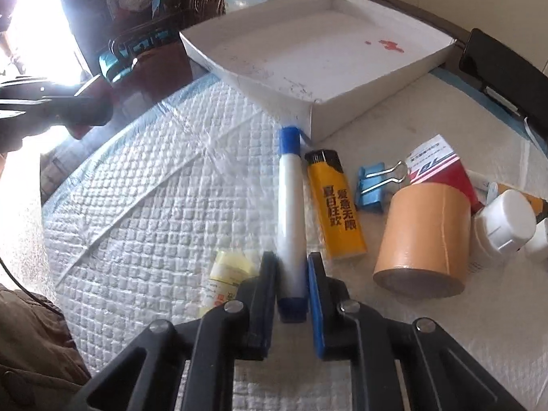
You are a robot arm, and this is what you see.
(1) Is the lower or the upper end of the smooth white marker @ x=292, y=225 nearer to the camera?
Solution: lower
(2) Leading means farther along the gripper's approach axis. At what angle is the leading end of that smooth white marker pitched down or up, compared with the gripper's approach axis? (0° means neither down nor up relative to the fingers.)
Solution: up by 38 degrees
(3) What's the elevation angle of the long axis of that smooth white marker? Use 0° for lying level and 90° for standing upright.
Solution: 5 degrees
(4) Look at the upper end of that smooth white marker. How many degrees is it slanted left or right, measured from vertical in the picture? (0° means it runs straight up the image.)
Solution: left by 2 degrees
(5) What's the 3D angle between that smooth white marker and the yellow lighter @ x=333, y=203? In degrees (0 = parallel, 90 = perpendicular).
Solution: 9 degrees
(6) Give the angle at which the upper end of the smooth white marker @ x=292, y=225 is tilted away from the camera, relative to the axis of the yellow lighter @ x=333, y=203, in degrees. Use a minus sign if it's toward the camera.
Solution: 6
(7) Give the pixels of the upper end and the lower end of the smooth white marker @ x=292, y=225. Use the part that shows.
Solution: x=288, y=126 and x=296, y=323
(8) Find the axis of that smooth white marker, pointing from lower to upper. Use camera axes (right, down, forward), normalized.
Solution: (0.01, -0.83, 0.56)
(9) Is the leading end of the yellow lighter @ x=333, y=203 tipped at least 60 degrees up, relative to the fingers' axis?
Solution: nope
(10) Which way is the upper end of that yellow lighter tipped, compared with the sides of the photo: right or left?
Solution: left
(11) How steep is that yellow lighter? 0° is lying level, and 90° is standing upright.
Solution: 0 degrees
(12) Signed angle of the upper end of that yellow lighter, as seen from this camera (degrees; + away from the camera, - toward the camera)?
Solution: 28
